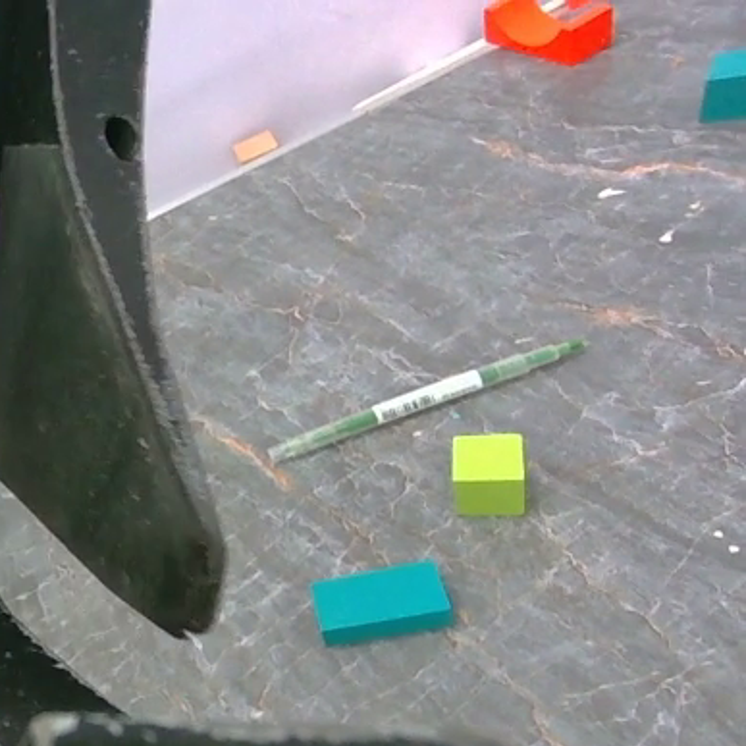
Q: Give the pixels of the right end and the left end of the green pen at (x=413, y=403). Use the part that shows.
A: (x=583, y=341) and (x=269, y=455)
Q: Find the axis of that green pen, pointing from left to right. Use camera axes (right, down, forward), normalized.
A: [0.92, -0.37, 0.15]
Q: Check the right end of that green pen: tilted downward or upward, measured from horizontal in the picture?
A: up
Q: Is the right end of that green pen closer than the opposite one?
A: no
